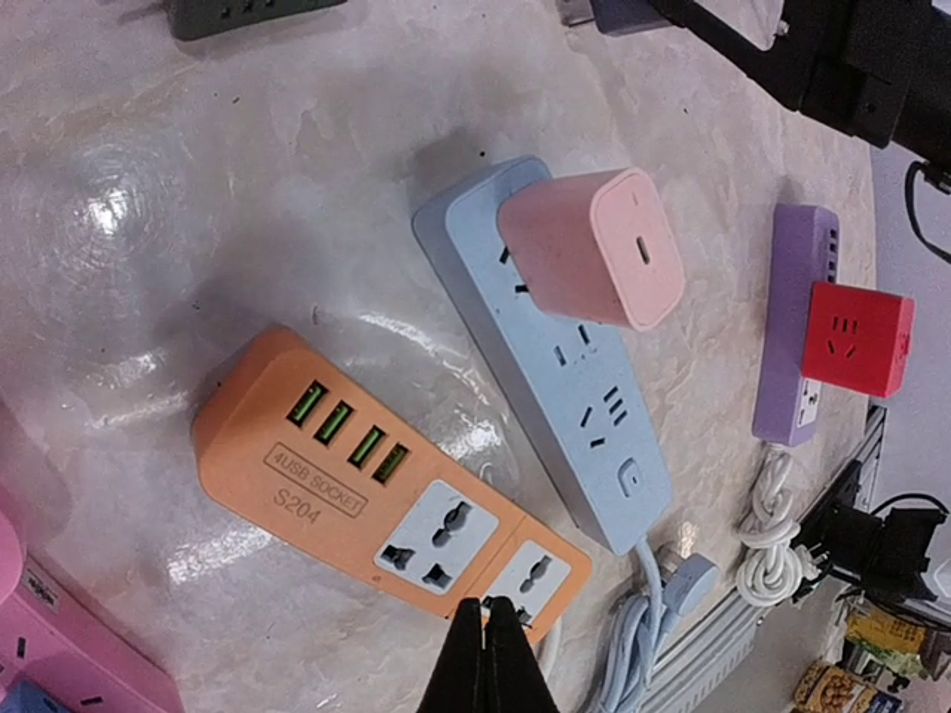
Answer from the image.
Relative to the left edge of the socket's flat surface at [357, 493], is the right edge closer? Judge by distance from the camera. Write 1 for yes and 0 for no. 0
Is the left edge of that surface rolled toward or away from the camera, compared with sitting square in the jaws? Toward the camera
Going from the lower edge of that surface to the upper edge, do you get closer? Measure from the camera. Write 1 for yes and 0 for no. 1
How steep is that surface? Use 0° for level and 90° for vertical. 1 deg
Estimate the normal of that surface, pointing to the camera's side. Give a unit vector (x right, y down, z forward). x=0.51, y=0.18, z=-0.84
